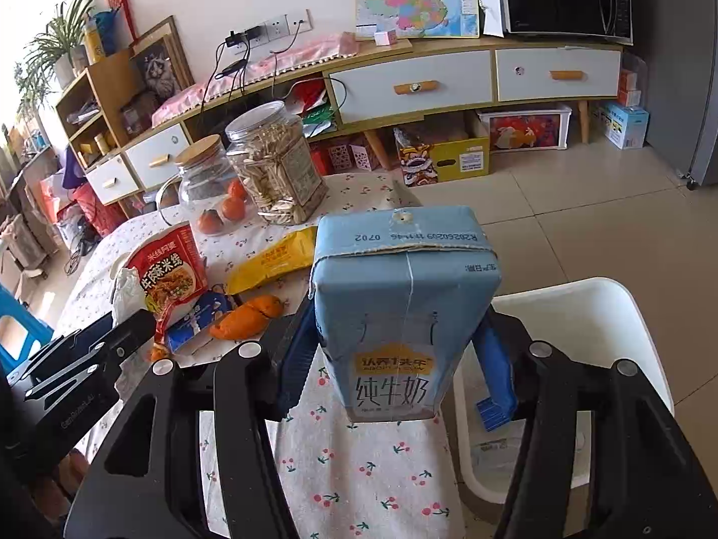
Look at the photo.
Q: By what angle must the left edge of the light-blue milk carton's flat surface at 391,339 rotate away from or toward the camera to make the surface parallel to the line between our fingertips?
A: turn it 3 degrees away from the camera
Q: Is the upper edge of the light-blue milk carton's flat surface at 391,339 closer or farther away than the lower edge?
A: closer
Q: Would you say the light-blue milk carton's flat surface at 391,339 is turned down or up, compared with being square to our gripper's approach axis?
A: down
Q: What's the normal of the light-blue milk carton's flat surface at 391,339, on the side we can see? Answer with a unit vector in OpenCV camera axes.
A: (-0.05, 0.65, -0.76)
